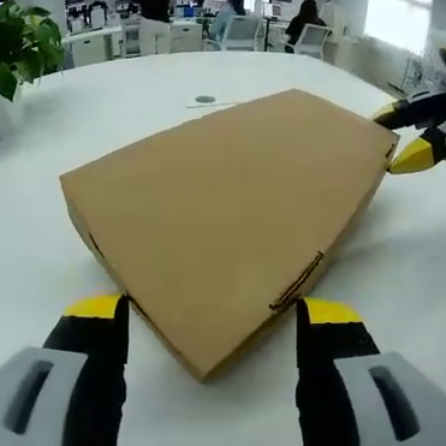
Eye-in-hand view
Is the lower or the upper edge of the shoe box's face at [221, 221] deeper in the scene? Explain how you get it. Normal (right, down, forward): (0.07, -0.65, -0.76)
Result: upper
